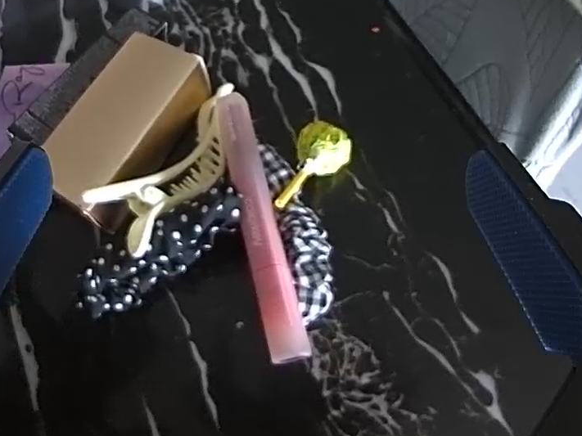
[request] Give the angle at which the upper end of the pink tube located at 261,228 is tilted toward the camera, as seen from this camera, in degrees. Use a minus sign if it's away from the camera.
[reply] -24
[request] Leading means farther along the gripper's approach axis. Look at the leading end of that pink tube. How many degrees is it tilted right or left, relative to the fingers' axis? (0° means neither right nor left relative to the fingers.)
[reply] Left by 13 degrees.
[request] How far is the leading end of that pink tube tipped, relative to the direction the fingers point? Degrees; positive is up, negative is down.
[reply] 26
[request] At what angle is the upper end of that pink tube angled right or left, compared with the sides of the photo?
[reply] Left by 14 degrees.
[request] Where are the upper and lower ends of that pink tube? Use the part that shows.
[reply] 229,93 and 294,361
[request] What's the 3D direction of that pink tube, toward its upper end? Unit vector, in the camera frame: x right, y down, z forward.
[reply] [-0.24, -0.89, 0.39]
